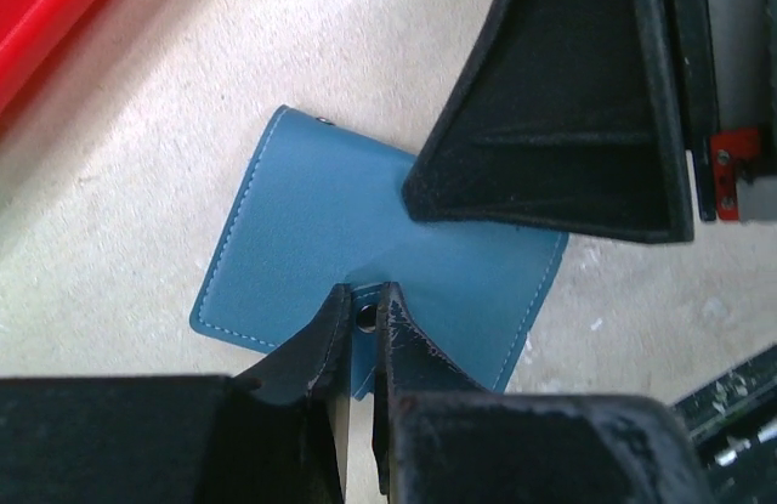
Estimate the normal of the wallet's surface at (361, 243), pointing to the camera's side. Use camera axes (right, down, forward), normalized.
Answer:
[0.01, 0.16, -0.99]
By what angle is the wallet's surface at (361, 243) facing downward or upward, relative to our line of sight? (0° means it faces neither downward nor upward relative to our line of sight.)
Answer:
8 degrees downward
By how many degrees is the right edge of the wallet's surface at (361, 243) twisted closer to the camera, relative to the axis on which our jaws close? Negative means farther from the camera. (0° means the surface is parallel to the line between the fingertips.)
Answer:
0
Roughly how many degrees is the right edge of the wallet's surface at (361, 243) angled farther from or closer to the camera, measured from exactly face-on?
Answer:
3 degrees closer to the camera
